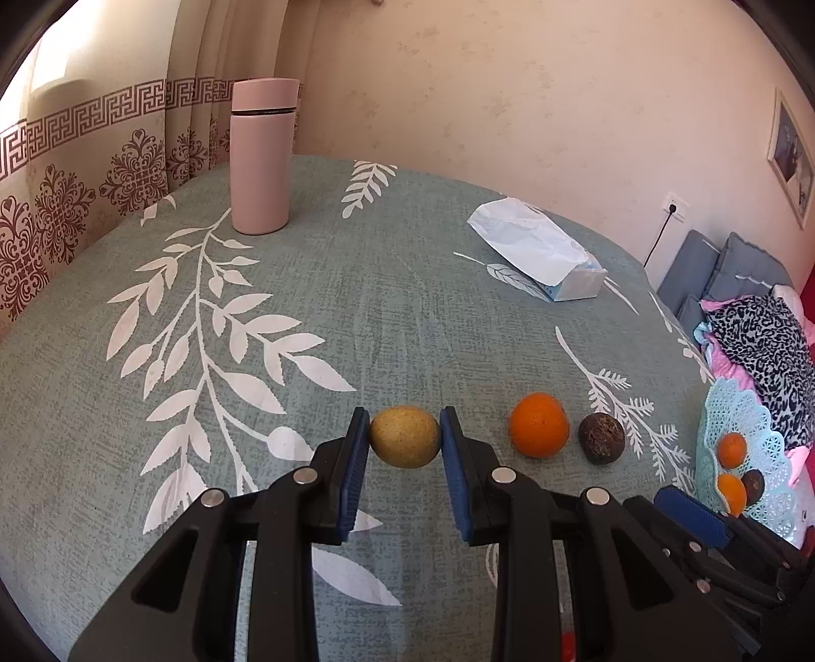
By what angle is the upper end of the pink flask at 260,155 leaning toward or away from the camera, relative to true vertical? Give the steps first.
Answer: Ends: upper 267,77; lower 261,235
Axis, lower to upper (right, down, forward): x=0.22, y=-0.69, z=-0.69
Up: x=0.21, y=-0.70, z=-0.68
Result: 1 degree toward.
